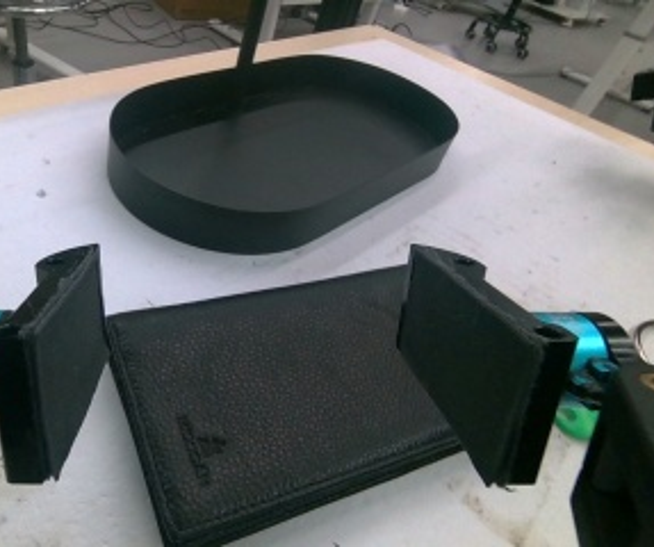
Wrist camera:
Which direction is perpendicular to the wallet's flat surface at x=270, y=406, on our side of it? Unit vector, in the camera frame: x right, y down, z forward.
(0.32, -0.70, -0.64)

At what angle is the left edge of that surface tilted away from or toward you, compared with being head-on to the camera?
toward by 17 deg

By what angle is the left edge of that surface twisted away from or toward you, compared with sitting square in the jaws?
toward by 10 deg

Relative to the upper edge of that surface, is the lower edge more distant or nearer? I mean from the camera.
nearer

